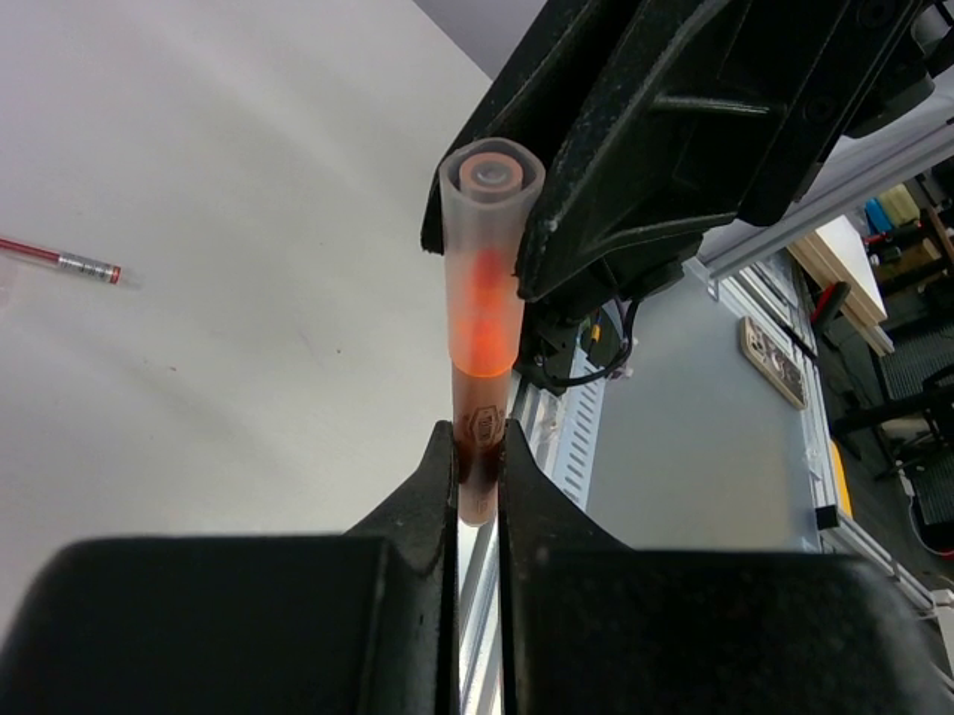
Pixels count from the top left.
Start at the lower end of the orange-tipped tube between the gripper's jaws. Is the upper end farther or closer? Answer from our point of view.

closer

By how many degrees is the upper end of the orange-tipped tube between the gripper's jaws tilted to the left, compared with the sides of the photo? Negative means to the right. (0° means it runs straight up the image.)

-2

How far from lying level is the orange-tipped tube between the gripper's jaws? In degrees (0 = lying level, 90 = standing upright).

52 degrees

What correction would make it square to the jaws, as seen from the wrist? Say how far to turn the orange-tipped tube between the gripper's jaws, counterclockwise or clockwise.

turn it CCW by 2 degrees

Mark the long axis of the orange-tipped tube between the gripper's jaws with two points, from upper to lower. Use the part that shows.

<488, 138> and <475, 525>

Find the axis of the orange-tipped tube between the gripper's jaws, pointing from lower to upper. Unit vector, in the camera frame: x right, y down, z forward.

(0.02, -0.65, -0.76)

